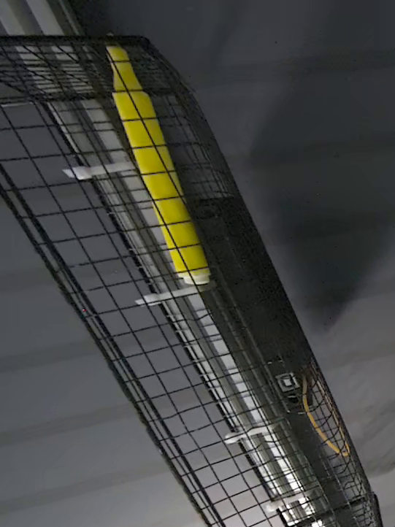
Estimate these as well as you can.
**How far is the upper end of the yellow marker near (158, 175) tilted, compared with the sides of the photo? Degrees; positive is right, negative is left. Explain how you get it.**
Ends: upper (112, 46); lower (197, 285)
Result: -20

